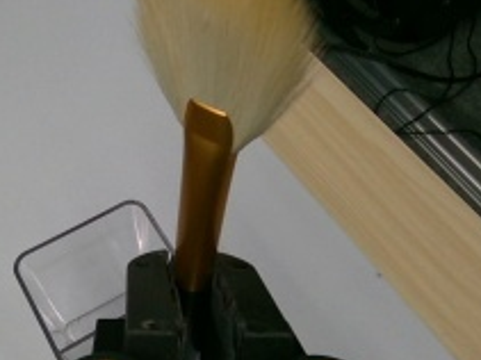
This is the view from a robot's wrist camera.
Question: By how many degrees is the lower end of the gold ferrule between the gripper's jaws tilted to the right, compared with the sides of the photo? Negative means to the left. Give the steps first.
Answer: Ends: lower (192, 289); upper (216, 103)
Result: -7

